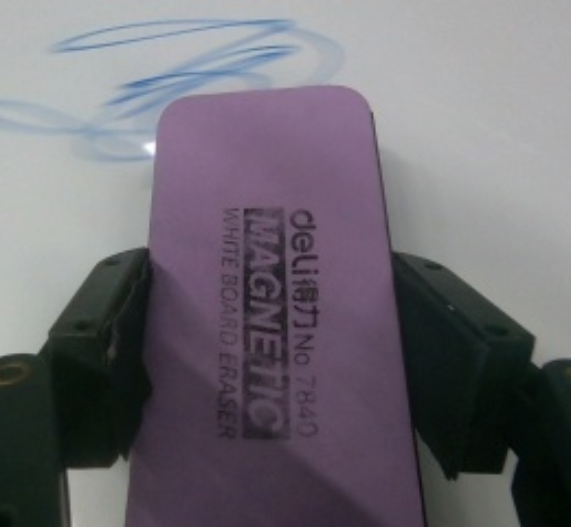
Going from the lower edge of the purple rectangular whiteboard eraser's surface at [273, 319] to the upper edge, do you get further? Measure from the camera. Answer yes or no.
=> yes
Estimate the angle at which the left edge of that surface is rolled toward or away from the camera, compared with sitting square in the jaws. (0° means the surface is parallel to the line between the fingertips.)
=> 8° away from the camera
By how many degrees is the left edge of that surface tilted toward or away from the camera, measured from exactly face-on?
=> 1° away from the camera
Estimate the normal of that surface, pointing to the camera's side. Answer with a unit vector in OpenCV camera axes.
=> [0.01, -0.31, -0.95]
